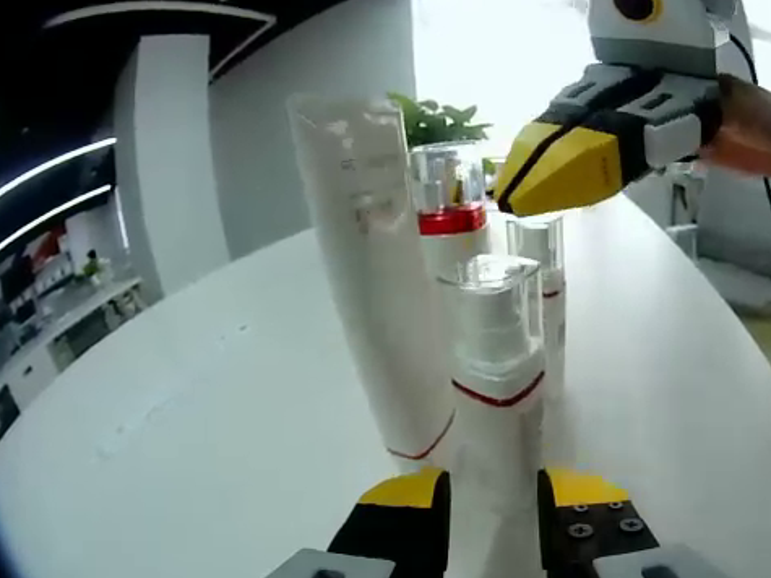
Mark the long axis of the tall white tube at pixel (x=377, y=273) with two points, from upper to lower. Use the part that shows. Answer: (x=346, y=83) and (x=429, y=460)
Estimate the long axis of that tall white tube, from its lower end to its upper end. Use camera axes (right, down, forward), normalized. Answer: (-0.22, -0.94, -0.26)
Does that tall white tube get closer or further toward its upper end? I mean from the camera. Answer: Closer
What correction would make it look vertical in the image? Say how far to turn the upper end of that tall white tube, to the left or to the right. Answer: Turn it to the right by 12°
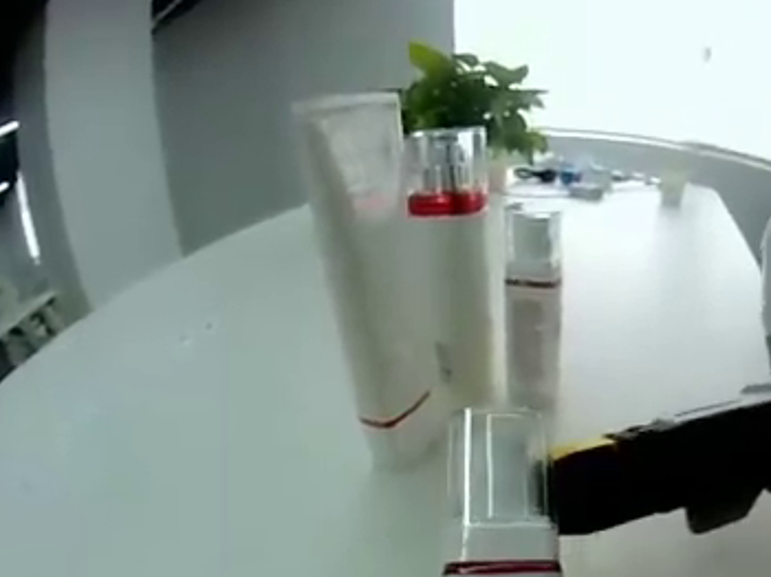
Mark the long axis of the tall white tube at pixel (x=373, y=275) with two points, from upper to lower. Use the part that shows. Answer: (x=341, y=93) and (x=415, y=461)
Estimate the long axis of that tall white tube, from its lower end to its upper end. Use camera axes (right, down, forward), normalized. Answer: (-0.20, -0.92, -0.33)
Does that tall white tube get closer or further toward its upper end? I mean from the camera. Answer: Closer
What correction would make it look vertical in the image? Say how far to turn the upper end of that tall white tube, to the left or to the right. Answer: Turn it to the right by 11°
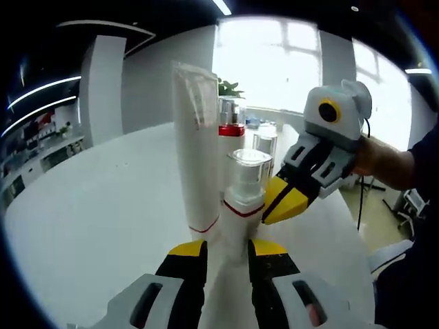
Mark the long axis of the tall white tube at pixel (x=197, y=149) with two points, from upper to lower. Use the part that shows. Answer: (x=196, y=61) and (x=205, y=238)
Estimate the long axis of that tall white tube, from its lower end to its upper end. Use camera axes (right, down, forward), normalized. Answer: (-0.01, -0.94, -0.35)
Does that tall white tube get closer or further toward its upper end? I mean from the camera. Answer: Closer
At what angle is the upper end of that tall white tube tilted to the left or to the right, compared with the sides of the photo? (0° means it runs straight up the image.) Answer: To the left by 3°
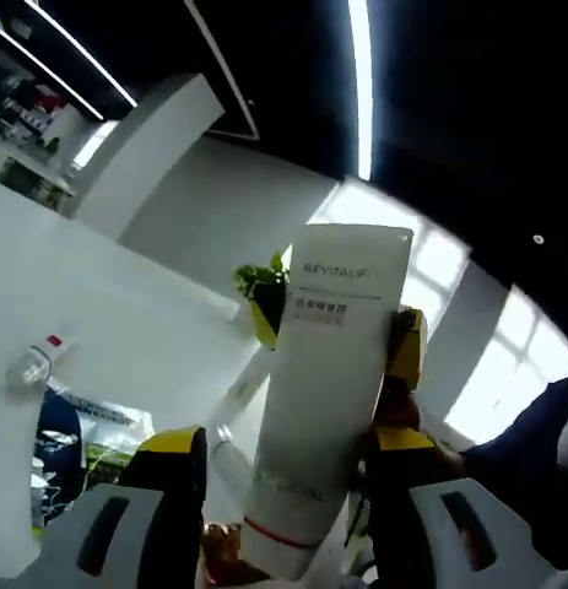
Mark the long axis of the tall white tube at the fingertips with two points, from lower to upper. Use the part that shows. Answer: (x=266, y=573) and (x=354, y=218)
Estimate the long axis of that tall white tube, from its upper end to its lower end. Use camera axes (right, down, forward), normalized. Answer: (-0.21, 0.97, -0.15)
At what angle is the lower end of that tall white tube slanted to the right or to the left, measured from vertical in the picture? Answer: To the left by 14°
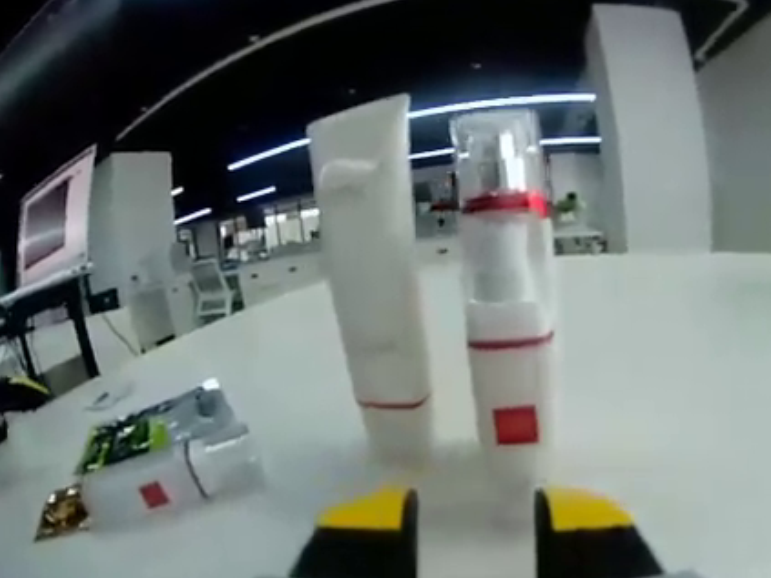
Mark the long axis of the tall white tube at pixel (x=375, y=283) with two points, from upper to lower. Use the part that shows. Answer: (x=359, y=99) and (x=406, y=467)
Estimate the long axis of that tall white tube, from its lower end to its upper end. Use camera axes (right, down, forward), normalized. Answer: (-0.13, -0.99, -0.11)
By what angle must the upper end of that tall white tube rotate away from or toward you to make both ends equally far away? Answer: Turn it away from me by 7°
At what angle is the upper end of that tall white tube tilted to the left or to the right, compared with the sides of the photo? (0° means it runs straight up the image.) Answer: To the left by 7°
